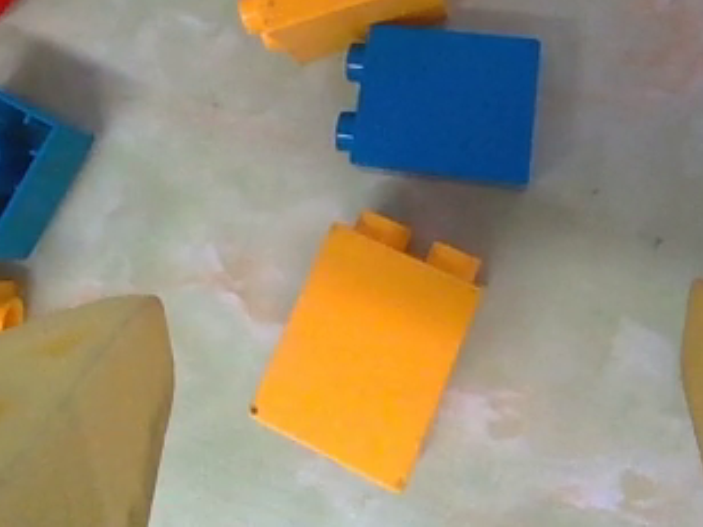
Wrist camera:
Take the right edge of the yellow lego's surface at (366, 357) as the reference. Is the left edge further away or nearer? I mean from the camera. Further away.
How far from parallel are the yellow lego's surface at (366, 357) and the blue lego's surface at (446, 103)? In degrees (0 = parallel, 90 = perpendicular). 1°.
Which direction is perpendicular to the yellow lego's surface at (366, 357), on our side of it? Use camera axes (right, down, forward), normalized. (-0.19, -0.01, -0.98)
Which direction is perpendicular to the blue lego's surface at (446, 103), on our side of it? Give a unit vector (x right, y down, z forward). (-0.18, 0.01, -0.98)
